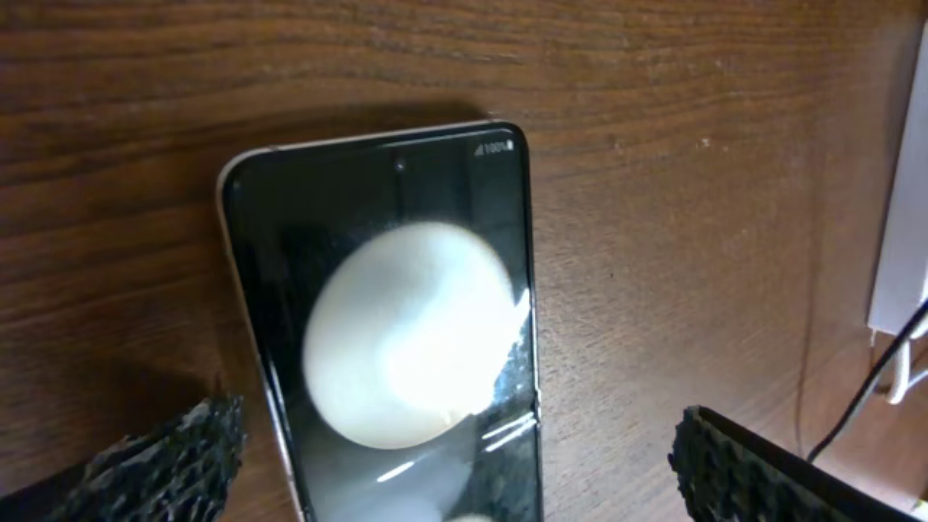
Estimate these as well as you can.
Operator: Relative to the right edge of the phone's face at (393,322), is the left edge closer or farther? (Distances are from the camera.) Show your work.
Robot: Normal (right, down, forward): x=0.54, y=0.22, z=-0.81
Result: closer
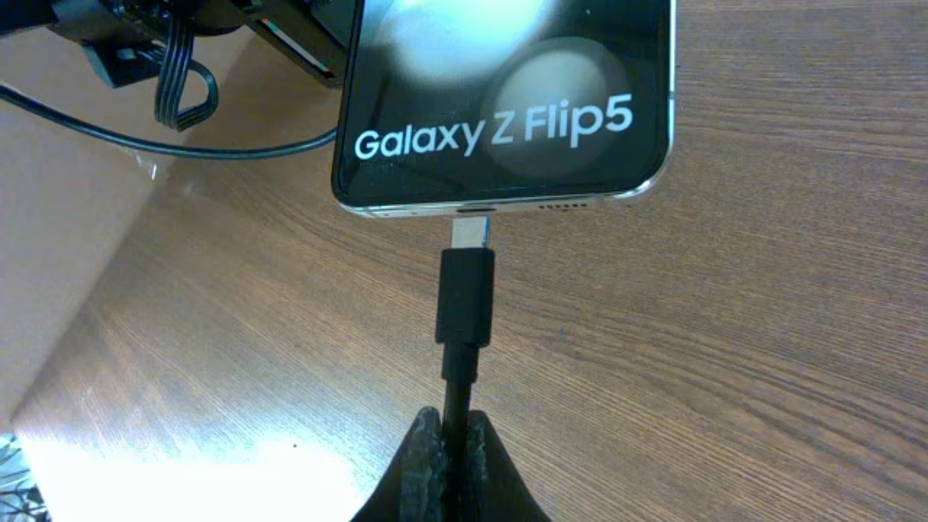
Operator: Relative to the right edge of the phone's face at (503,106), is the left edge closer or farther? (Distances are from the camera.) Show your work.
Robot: Normal (right, down, forward): x=-0.40, y=-0.19, z=-0.90
Result: farther
